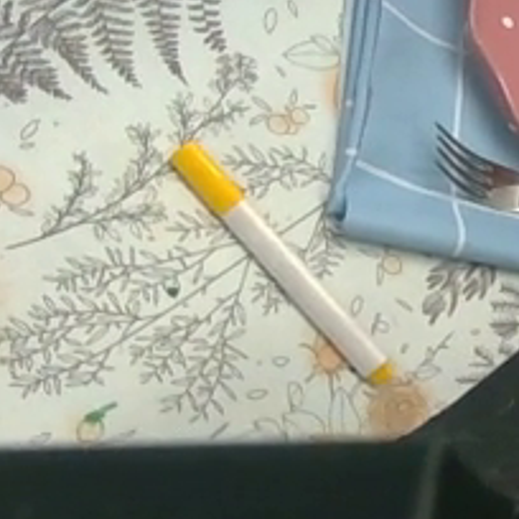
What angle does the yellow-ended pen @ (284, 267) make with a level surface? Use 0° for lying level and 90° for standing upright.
2 deg
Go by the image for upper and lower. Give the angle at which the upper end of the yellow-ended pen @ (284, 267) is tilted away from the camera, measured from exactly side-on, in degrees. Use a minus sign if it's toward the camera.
-2
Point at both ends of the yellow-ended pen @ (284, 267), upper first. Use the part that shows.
(179, 148) and (386, 382)
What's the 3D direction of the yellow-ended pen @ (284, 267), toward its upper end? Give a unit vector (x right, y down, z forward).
x=-0.64, y=-0.77, z=-0.01
